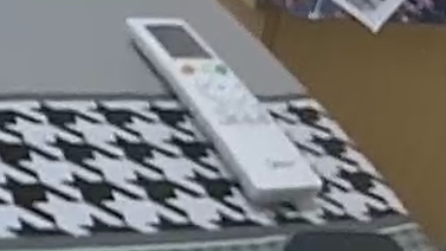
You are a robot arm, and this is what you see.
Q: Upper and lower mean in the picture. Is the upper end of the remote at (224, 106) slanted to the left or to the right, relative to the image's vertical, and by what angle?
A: 39° to the left
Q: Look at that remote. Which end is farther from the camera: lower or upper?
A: the upper end
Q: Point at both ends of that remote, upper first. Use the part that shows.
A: (139, 8) and (301, 209)
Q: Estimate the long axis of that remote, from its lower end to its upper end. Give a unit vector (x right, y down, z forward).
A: (-0.46, -0.55, 0.69)
